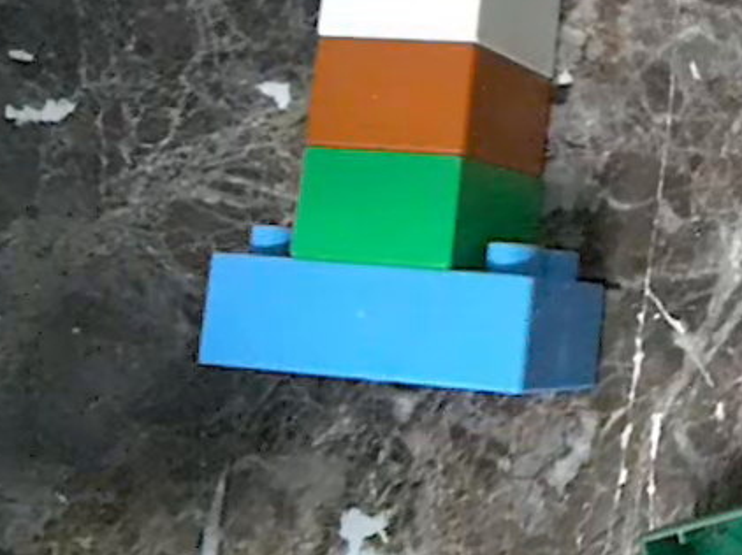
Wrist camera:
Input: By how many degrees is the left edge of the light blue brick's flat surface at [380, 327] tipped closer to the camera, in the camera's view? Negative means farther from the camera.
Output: -33
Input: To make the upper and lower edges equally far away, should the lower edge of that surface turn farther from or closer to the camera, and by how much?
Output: Turn it 3° farther from the camera.
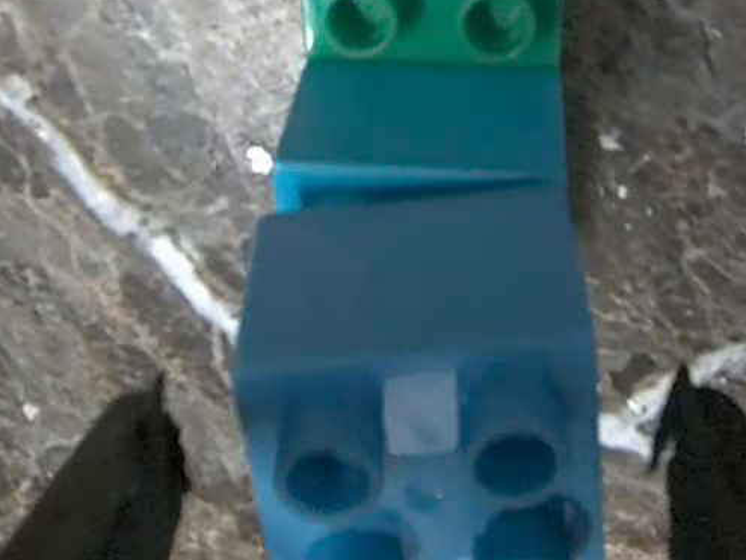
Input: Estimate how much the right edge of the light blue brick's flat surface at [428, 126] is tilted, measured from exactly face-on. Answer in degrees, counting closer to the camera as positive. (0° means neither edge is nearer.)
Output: 1
